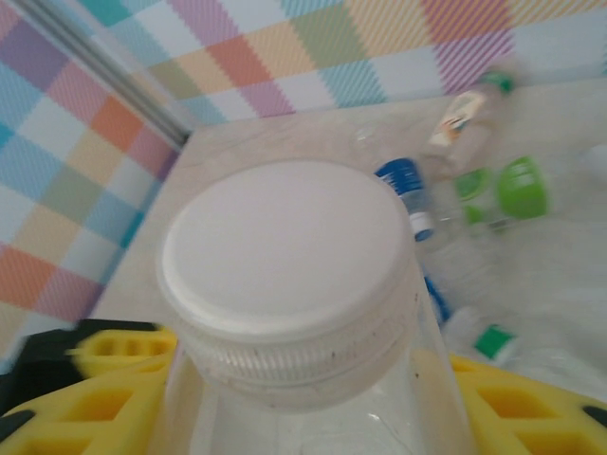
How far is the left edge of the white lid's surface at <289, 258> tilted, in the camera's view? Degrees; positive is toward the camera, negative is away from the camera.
-10

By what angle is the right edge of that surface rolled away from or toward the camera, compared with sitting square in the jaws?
Toward by 6 deg

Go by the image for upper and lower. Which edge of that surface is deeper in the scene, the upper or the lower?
Upper

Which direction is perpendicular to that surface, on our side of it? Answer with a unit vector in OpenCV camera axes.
[-0.11, -0.70, -0.71]

